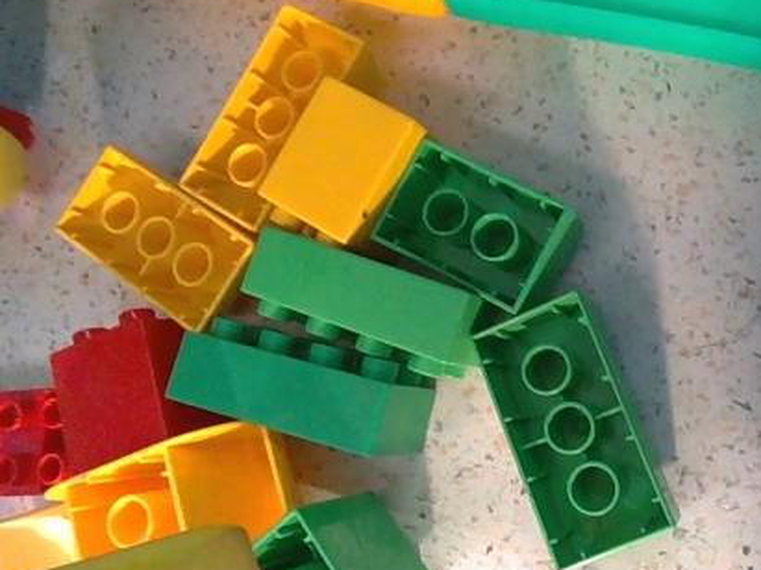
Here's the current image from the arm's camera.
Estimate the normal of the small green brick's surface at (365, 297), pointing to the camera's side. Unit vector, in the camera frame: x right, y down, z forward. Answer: (-0.46, -0.15, -0.88)
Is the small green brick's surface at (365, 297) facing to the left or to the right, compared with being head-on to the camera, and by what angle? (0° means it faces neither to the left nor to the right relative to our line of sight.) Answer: to the left by 29°
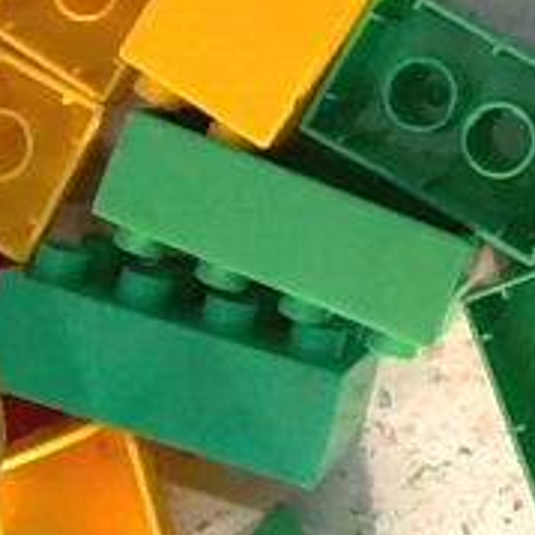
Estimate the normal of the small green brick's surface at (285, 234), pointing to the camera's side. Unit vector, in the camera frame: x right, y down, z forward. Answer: (-0.31, 0.14, -0.94)
